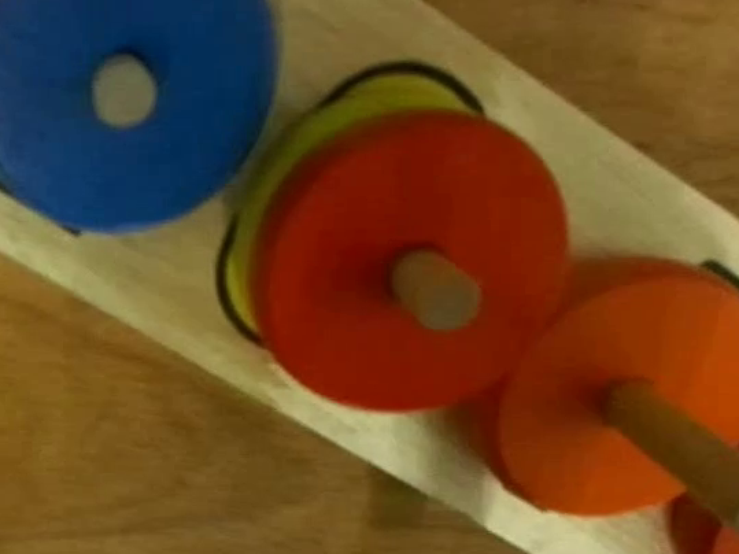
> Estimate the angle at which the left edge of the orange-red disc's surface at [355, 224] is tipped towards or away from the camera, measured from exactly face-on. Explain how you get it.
Normal (right, down, forward): (0.30, 0.29, -0.91)
Result: towards by 18°
